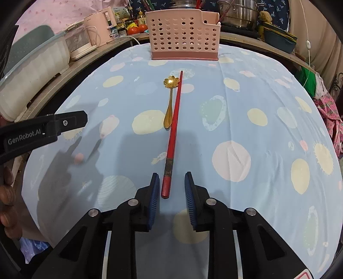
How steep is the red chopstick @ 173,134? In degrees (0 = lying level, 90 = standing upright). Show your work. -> Ends: upper 181,70; lower 164,198
Axis, lower to upper (right, down, forward): x=0.11, y=-0.80, z=0.58
Up: x=-0.09, y=-0.57, z=-0.81
Result: 1 degree
